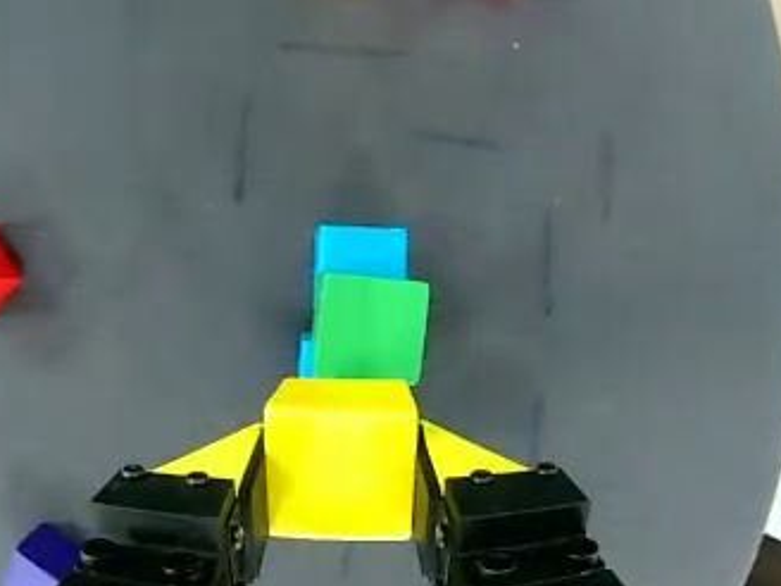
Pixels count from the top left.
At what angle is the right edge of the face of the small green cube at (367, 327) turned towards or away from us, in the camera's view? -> away by 7°
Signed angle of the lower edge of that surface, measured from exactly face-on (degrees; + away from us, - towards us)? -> 8
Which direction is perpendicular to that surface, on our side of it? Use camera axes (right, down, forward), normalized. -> x=0.16, y=0.07, z=-0.98
